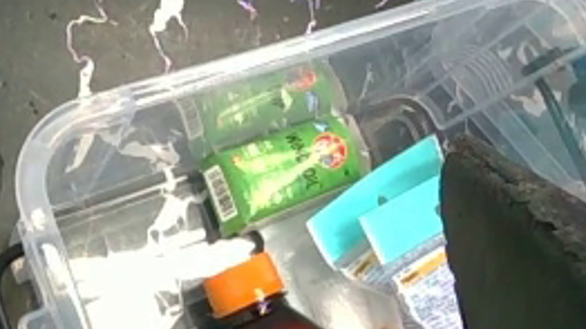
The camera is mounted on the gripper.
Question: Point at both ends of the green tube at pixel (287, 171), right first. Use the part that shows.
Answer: (363, 140) and (210, 201)

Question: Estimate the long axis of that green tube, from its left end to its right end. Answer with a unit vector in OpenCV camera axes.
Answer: [0.88, -0.35, 0.33]

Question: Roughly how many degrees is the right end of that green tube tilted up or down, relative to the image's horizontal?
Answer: 22 degrees up

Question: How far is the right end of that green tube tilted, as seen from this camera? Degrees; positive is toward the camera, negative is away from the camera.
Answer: -19

